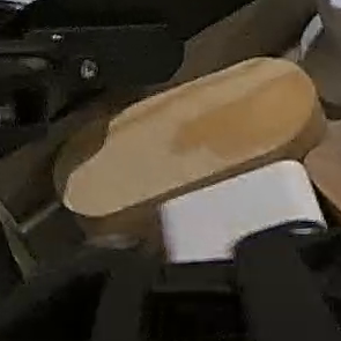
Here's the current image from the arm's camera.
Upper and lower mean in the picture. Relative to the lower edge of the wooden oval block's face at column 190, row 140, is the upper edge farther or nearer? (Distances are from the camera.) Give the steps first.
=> Normal (right, down, forward): (-0.36, -0.58, -0.73)
Result: Farther
